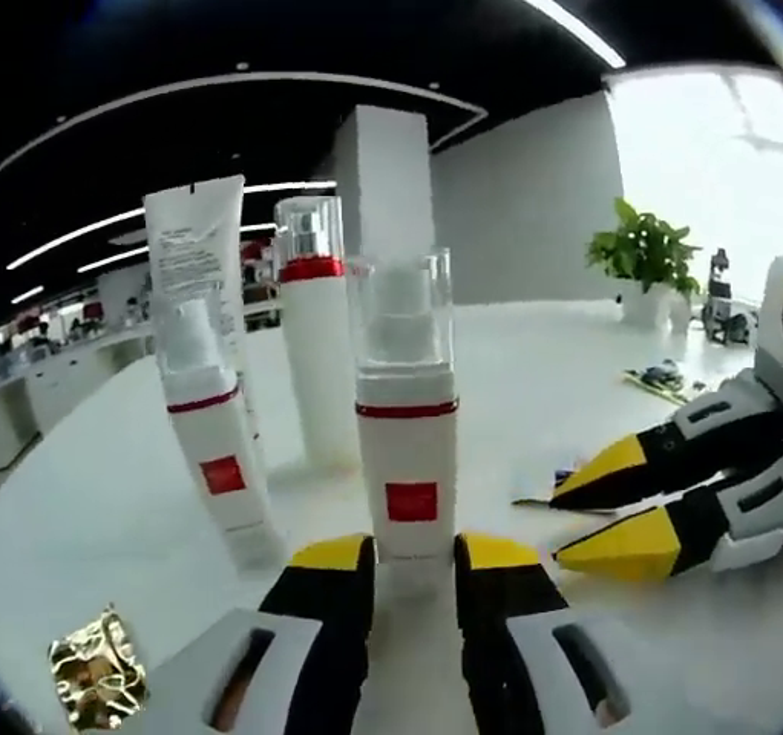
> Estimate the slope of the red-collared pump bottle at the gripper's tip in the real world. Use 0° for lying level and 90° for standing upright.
86°
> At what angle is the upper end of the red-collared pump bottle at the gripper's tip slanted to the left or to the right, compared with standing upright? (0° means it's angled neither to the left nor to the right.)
0°
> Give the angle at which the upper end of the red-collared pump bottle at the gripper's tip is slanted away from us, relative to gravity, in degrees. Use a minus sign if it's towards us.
4
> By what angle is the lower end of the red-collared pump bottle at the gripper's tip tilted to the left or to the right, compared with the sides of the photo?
3° to the right
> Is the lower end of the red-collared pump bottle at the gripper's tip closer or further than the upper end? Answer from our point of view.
Further
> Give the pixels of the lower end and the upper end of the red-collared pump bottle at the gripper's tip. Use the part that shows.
(416, 592) and (399, 253)
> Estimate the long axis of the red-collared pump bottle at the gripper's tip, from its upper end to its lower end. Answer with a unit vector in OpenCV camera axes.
(0.06, 0.98, 0.21)
